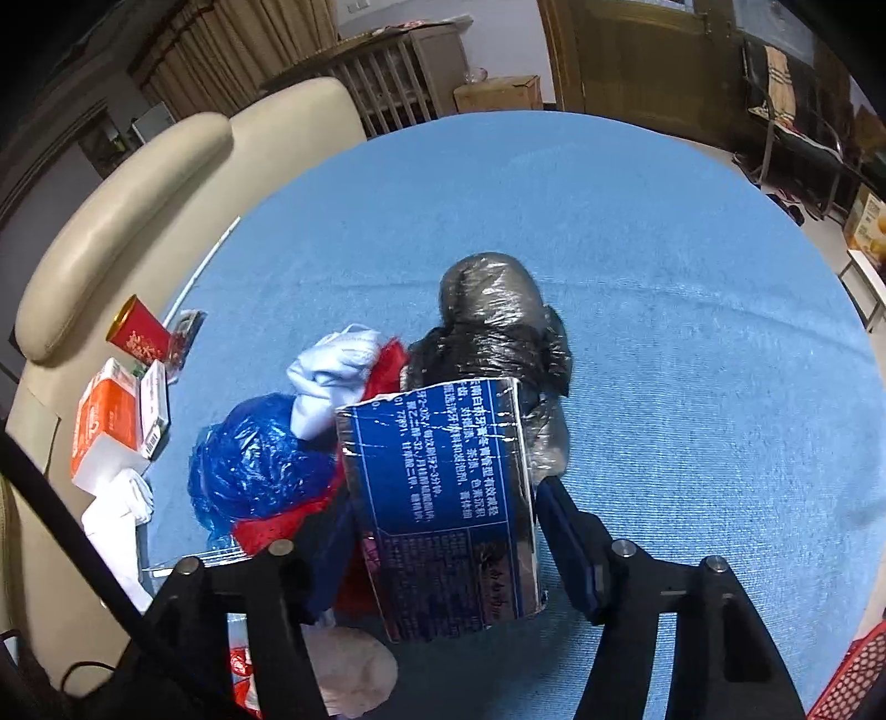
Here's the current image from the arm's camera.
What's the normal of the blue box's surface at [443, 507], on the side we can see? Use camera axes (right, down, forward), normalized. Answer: [0.00, -0.12, -0.99]
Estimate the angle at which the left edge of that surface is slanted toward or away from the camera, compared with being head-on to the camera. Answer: 0 degrees.
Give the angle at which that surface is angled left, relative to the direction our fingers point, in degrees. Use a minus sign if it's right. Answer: -1
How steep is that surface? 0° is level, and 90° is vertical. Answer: 31 degrees.
